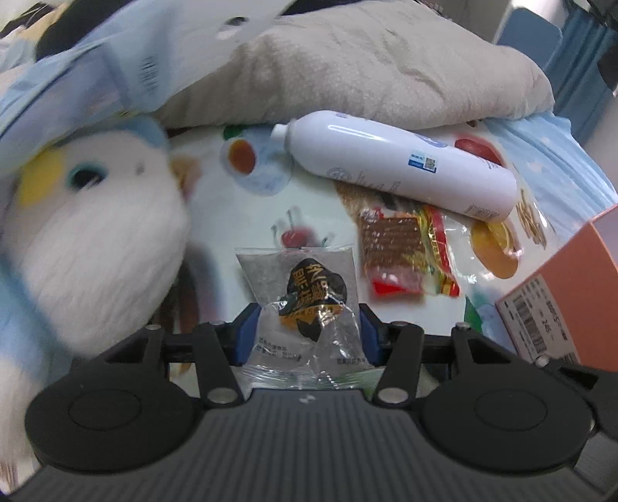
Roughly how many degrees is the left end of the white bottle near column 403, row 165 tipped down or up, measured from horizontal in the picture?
up by 18 degrees
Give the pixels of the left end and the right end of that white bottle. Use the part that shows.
column 285, row 133 and column 515, row 208
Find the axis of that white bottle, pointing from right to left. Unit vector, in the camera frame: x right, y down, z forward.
[-0.97, -0.24, -0.04]
